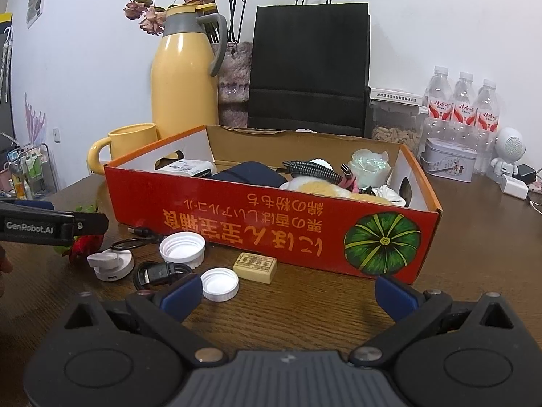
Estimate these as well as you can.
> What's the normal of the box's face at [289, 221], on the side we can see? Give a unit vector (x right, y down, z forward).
x=-0.32, y=0.45, z=-0.84
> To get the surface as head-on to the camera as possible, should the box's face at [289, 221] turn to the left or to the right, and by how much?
Turn it to the right by 17 degrees.
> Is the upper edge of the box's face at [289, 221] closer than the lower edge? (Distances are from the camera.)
Yes.
